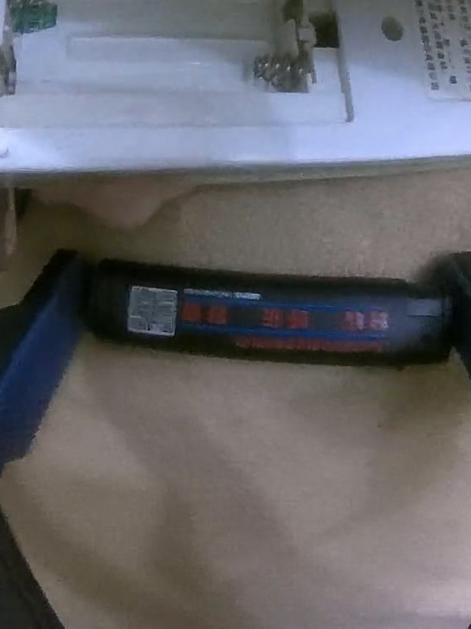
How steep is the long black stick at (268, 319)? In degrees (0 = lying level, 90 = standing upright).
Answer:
2 degrees
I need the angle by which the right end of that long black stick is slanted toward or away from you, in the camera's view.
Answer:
0 degrees
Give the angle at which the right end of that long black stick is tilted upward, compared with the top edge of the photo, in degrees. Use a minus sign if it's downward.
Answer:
-4
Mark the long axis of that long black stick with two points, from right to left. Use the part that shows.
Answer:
(458, 324) and (79, 296)
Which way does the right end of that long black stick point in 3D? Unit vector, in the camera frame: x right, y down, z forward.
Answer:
x=0.99, y=0.09, z=-0.06
